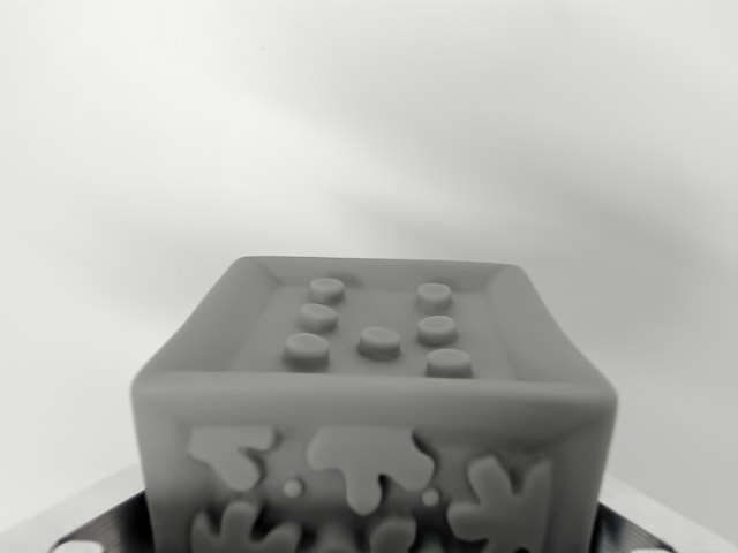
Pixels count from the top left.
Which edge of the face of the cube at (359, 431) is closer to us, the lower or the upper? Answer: The upper edge
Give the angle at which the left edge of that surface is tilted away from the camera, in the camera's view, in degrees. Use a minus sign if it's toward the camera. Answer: 2
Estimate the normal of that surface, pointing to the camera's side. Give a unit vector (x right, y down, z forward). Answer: (-0.01, 0.33, -0.94)
